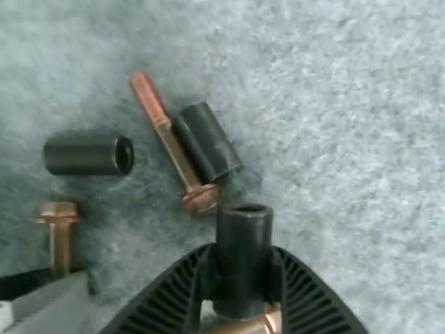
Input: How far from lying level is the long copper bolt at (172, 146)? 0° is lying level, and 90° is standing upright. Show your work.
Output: Ends: lower (207, 212); upper (134, 72)
Axis, upper to lower (right, down, forward): x=0.45, y=0.83, z=-0.33
Up: x=-0.19, y=-0.15, z=-0.97
Result: 6°.
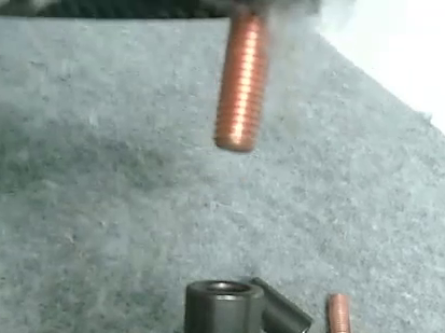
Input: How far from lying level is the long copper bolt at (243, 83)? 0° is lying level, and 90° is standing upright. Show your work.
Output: Ends: lower (236, 151); upper (251, 8)
Axis, upper to lower (right, down, forward): x=-0.11, y=0.98, z=-0.15
Up: x=0.29, y=-0.76, z=-0.58
Result: 44°.
